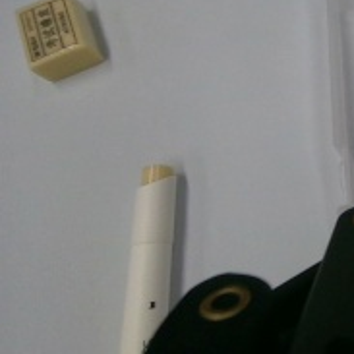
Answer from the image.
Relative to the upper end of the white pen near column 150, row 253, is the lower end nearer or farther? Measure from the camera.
nearer
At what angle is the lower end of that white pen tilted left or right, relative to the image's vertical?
left by 7°
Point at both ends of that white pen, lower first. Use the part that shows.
column 139, row 353 and column 161, row 165
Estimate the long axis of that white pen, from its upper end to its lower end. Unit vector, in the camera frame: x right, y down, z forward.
(-0.06, 0.95, -0.30)
